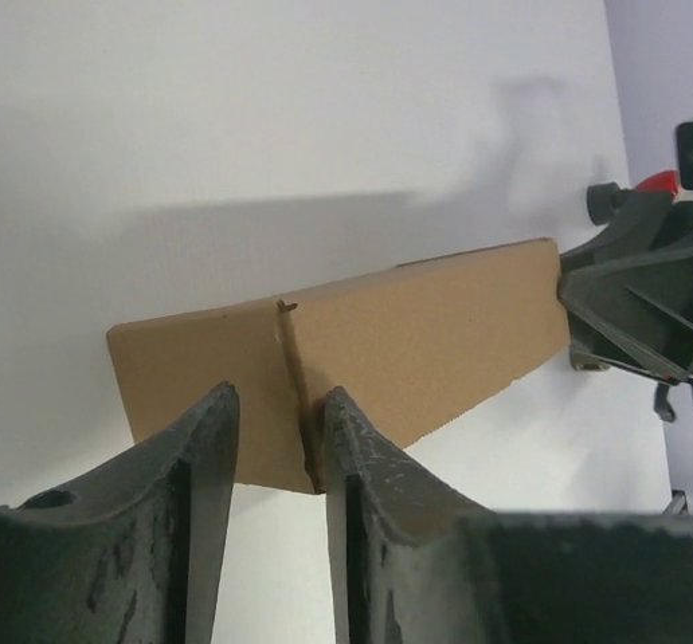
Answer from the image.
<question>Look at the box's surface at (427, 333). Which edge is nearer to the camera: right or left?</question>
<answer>The left edge</answer>
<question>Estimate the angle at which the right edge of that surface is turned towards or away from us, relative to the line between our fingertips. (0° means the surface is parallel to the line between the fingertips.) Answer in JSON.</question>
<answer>{"direction": "away", "degrees": 46}</answer>
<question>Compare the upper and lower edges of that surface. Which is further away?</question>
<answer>The upper edge</answer>
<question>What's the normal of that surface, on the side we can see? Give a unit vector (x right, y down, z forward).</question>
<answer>x=0.76, y=-0.09, z=-0.64</answer>
